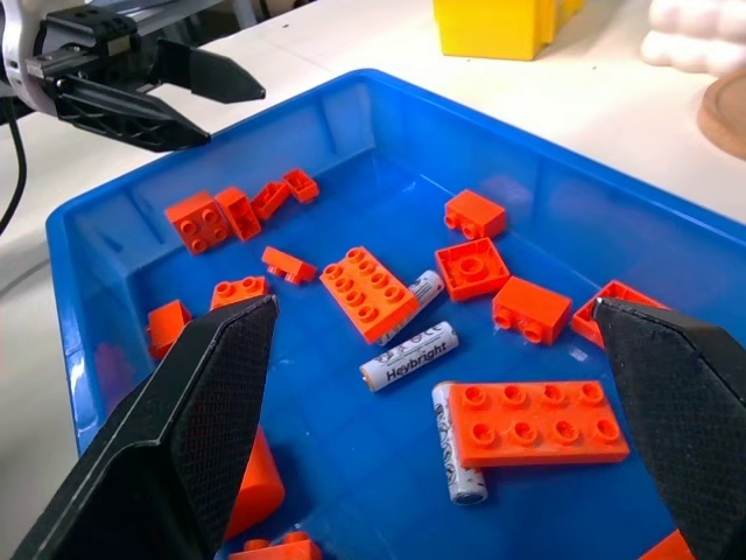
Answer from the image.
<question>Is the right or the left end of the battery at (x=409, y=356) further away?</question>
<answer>Right.</answer>
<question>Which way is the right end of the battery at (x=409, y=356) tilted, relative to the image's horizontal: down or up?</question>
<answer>Up.</answer>
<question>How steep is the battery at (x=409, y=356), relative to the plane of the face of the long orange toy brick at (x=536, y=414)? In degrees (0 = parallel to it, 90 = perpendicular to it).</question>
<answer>7°.</answer>
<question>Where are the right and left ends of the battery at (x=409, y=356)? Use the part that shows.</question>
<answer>(x=454, y=331) and (x=364, y=380)</answer>
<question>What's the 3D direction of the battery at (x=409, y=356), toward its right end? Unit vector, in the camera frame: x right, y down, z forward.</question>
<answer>x=0.88, y=-0.45, z=0.17</answer>
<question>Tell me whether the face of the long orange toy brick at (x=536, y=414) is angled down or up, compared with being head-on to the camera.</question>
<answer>Up.</answer>
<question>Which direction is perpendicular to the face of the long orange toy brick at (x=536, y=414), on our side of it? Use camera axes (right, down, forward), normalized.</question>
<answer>x=-0.07, y=-0.68, z=-0.73</answer>
